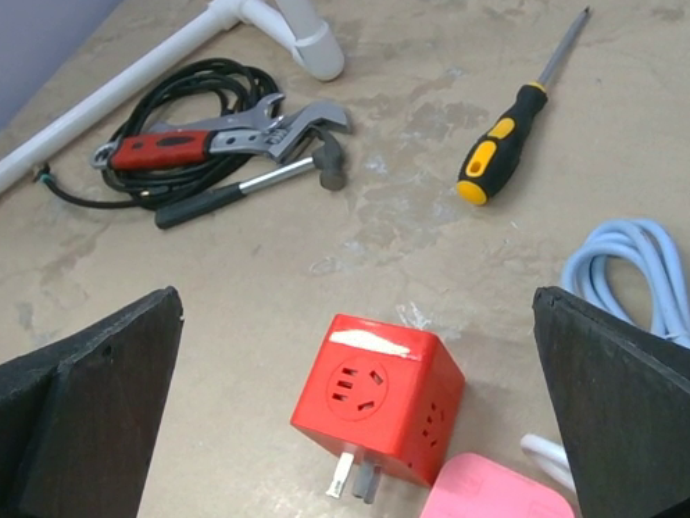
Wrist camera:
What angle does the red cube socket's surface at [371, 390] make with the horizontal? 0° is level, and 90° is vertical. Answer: 1°.
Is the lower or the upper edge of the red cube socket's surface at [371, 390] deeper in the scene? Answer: The upper edge.
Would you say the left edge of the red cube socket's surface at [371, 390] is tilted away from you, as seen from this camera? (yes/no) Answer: Yes.
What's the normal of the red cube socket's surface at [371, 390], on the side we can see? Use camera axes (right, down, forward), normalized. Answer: [-0.39, -0.51, -0.77]
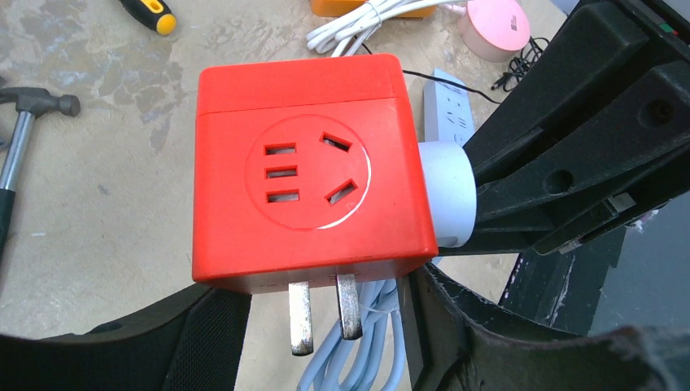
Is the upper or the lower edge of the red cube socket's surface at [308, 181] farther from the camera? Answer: The upper edge.
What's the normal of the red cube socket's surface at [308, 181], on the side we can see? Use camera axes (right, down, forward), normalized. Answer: [0.00, -0.27, -0.96]
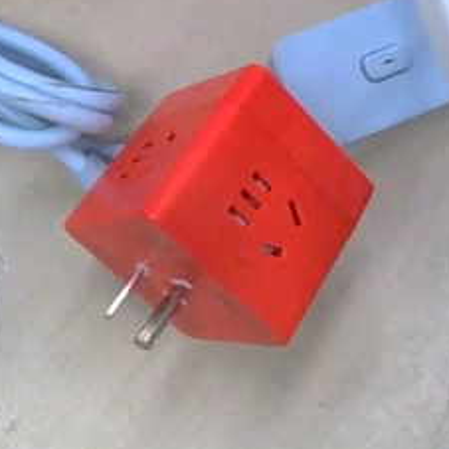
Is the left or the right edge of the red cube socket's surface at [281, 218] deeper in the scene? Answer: The right edge.
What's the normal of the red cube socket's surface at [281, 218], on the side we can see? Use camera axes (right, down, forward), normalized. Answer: [0.50, -0.04, -0.87]
